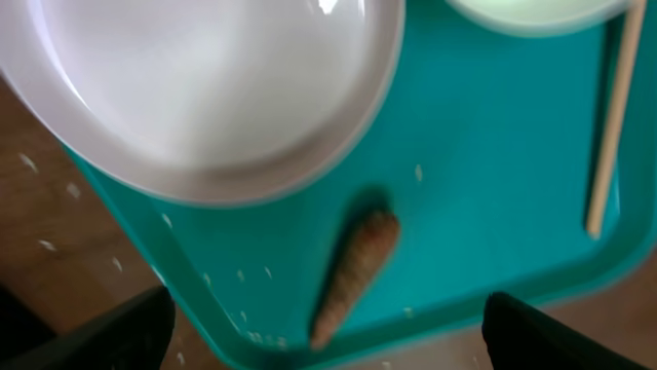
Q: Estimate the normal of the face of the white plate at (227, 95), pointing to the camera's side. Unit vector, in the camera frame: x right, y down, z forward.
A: x=0.09, y=0.44, z=-0.89
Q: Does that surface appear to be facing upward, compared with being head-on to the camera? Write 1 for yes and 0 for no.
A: 0
